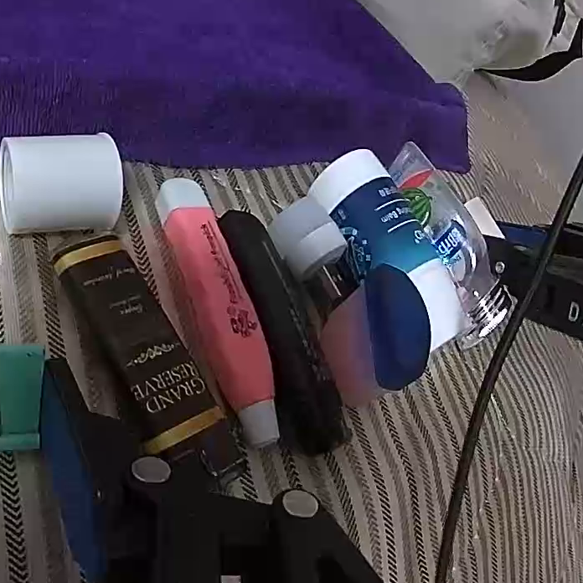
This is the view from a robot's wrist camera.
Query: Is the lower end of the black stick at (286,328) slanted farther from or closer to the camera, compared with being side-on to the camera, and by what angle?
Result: closer to the camera by 17°
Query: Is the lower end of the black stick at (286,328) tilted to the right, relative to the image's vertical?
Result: yes
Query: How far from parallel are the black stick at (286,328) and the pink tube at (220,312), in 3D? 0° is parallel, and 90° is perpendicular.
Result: 2°
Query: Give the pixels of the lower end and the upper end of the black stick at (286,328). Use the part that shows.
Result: (323,455) and (237,205)
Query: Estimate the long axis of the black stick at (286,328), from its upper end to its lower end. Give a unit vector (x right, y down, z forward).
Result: [0.38, 0.87, -0.32]
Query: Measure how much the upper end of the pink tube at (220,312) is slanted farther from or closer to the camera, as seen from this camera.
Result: farther from the camera by 21°
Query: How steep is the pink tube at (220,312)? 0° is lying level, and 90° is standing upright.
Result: 0°
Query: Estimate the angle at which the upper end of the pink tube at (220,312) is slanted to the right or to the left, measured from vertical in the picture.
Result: to the left by 20°
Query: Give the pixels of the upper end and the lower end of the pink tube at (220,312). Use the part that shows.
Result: (167,180) and (263,448)
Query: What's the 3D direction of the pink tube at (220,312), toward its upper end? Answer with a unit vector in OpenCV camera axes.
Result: [-0.40, -0.86, 0.31]
